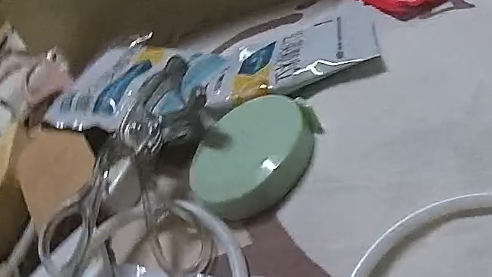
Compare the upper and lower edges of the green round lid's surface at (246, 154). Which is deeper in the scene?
The upper edge
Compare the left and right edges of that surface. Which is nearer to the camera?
The right edge
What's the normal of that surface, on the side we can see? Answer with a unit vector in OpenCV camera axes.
(-0.49, -0.64, -0.59)
